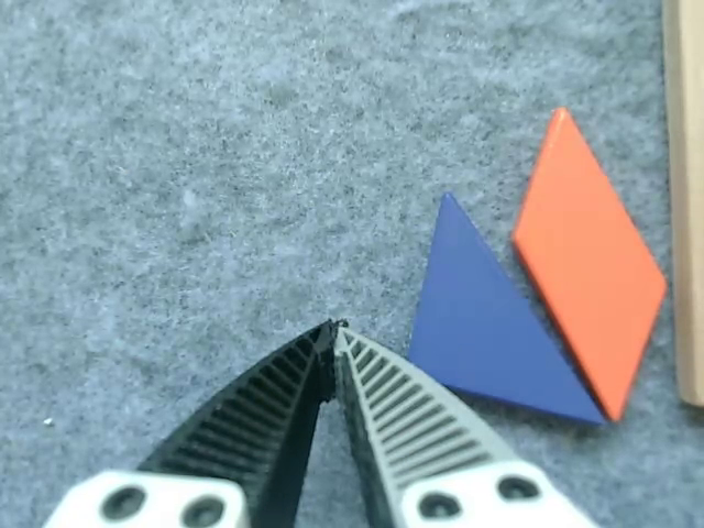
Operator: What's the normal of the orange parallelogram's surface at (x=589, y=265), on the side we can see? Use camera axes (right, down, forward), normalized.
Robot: [-0.15, -0.06, -0.99]
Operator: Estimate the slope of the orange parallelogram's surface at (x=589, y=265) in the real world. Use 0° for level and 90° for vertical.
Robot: 0 degrees.
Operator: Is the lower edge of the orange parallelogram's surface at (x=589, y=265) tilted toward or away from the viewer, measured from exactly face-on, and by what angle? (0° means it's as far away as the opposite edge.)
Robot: 3 degrees toward.
